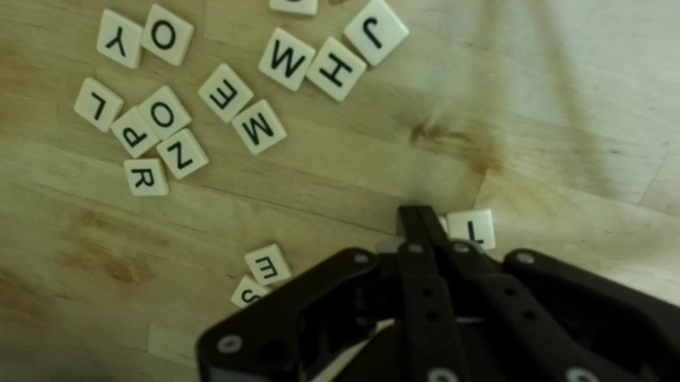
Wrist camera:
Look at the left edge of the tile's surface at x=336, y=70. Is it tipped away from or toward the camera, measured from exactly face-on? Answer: Away from the camera
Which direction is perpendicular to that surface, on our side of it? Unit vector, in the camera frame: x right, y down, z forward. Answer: x=-0.18, y=0.35, z=-0.92
